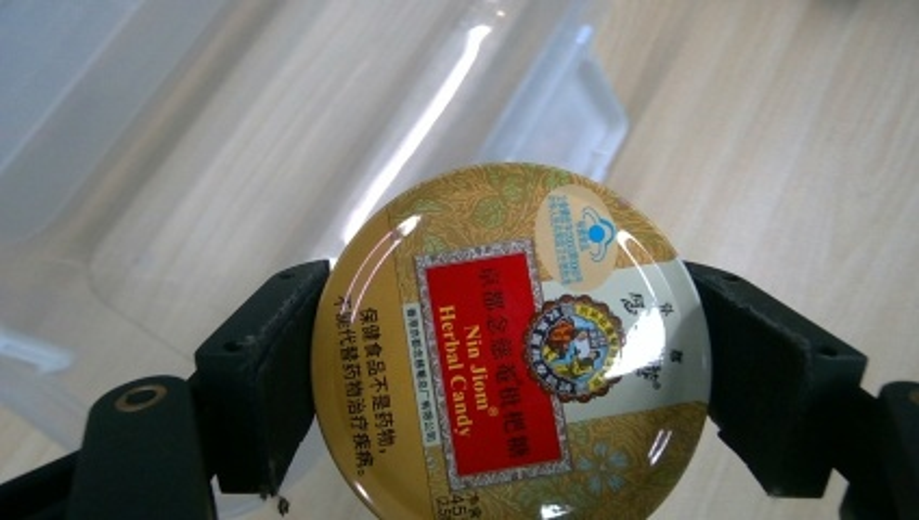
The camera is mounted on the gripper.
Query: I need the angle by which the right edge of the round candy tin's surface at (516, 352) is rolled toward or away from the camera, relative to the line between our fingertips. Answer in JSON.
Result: {"direction": "none", "degrees": 0}
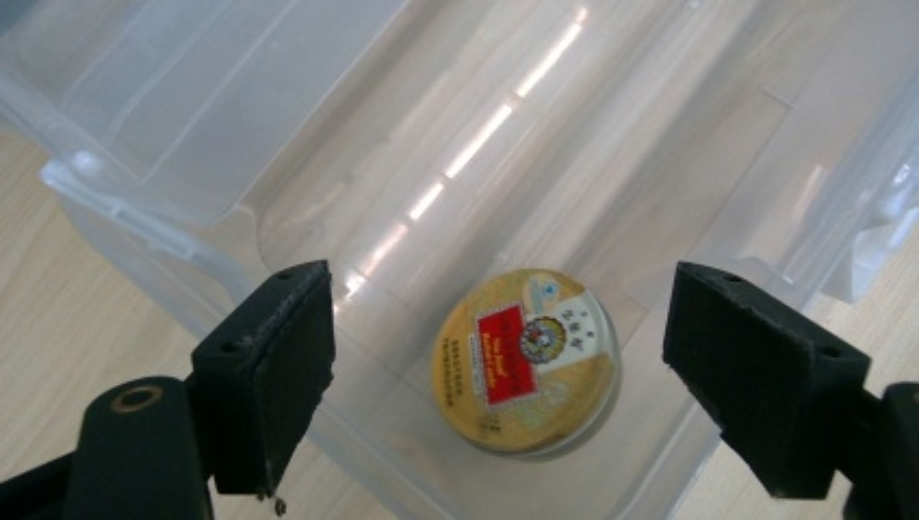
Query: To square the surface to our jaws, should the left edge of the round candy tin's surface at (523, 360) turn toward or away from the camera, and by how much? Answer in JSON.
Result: {"turn": "toward", "degrees": 21}
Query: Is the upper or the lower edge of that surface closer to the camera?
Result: the lower edge
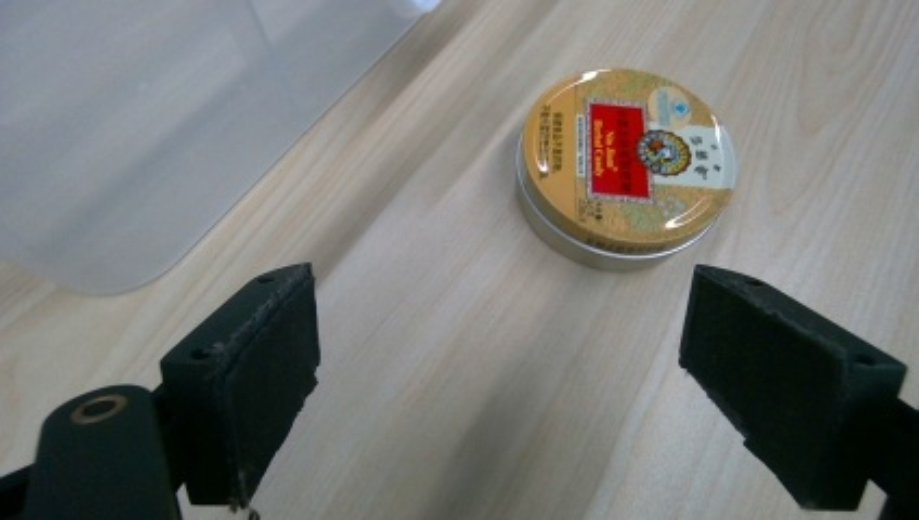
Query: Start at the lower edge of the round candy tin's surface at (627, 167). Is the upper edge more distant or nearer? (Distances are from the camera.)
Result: more distant
